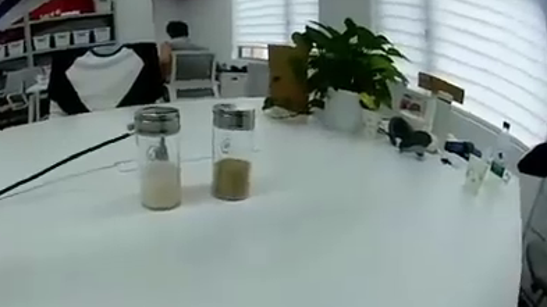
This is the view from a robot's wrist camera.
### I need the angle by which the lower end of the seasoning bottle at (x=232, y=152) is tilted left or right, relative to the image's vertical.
0°

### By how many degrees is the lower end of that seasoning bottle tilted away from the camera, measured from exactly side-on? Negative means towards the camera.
19

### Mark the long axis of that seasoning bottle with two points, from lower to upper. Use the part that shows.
(x=232, y=199) and (x=231, y=104)

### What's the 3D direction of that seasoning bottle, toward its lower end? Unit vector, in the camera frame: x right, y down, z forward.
[-0.07, 0.95, 0.32]

